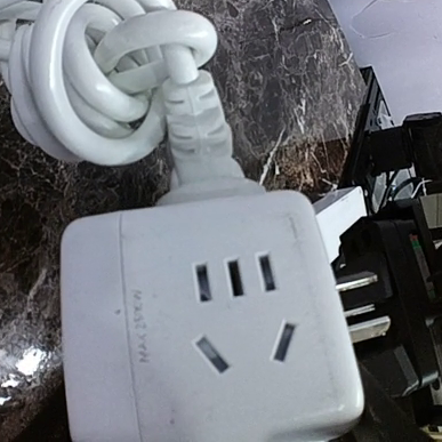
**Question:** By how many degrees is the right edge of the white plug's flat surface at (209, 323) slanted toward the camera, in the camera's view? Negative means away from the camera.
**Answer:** 0

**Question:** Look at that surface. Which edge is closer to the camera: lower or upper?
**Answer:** lower

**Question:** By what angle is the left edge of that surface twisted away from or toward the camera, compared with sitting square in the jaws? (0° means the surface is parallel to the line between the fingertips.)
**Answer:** toward by 3°

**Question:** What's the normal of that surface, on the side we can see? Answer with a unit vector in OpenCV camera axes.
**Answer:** (0.03, -0.46, -0.89)

